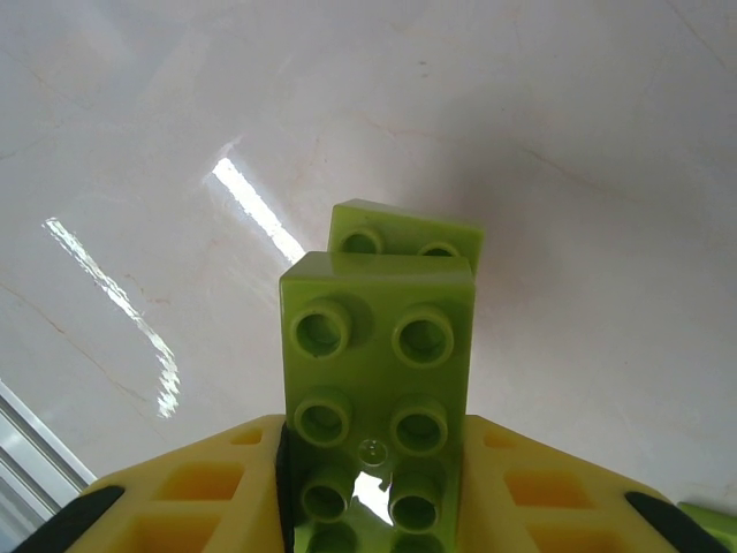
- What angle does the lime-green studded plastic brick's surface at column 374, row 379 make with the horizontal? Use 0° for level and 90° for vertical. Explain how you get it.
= Normal (right, down, forward): [-0.08, 0.23, -0.97]
Up: [-0.23, 0.31, -0.92]
Result: 10°.
